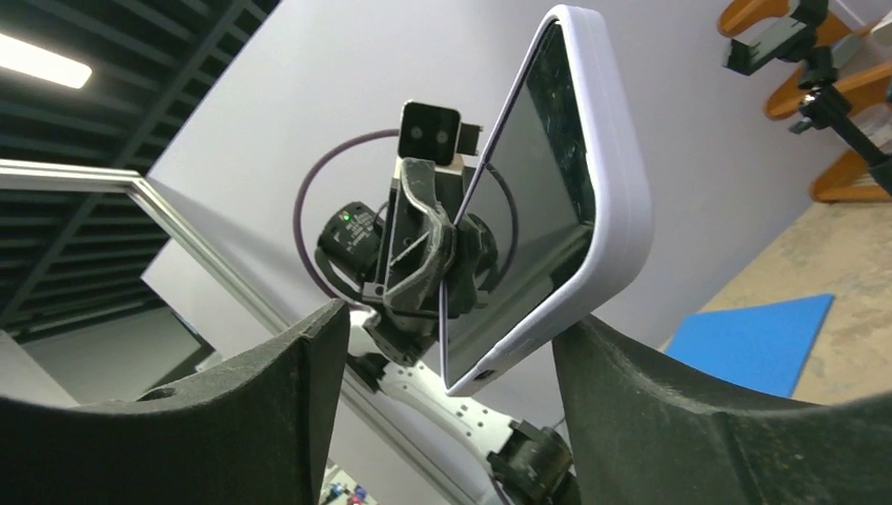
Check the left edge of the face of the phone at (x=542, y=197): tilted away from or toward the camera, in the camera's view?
Away.
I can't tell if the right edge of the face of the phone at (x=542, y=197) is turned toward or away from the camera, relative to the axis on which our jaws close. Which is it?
Toward.
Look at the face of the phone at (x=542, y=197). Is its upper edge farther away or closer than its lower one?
Farther away.
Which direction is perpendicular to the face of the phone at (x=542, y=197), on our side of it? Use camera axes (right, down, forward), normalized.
(-0.98, -0.09, -0.17)
